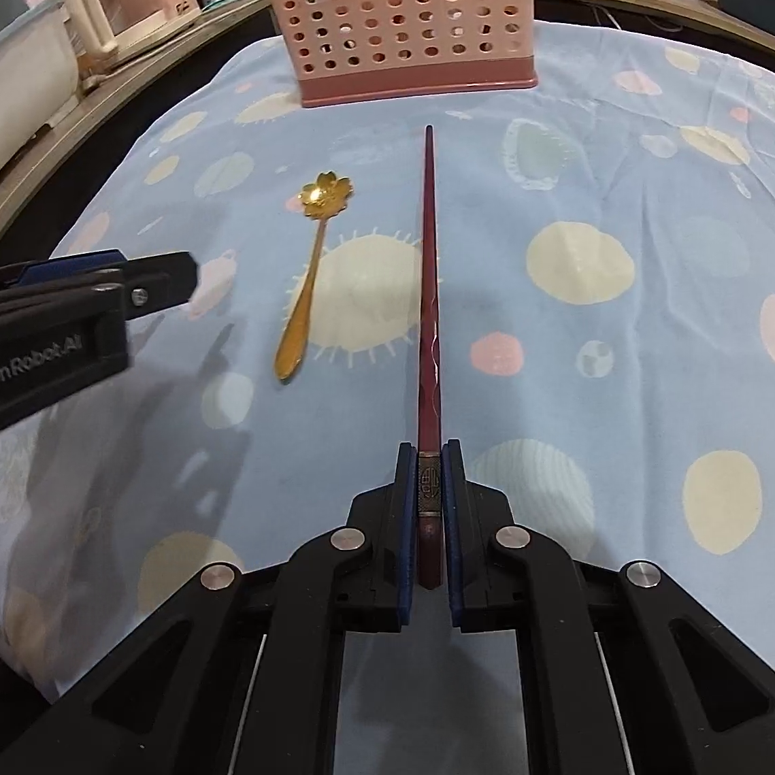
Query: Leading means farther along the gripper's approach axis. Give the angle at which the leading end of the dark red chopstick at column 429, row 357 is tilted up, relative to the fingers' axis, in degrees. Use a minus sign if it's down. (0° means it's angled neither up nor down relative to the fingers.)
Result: 41
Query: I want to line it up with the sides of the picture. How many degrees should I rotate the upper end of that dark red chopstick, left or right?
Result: 0 degrees.
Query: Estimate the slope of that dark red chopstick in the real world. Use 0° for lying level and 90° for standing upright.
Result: 3 degrees.
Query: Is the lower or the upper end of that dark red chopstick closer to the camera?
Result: The lower end.
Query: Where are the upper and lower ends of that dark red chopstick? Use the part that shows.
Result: column 429, row 125 and column 430, row 588
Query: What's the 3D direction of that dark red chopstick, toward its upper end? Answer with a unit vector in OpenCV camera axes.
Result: x=0.05, y=-0.87, z=0.49
